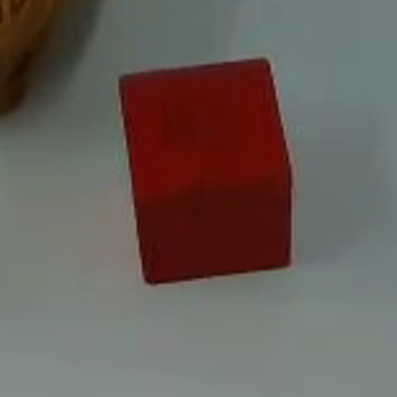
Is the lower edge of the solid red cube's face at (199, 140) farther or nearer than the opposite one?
nearer

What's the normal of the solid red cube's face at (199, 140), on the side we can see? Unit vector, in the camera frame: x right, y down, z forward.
x=-0.07, y=-0.61, z=-0.79

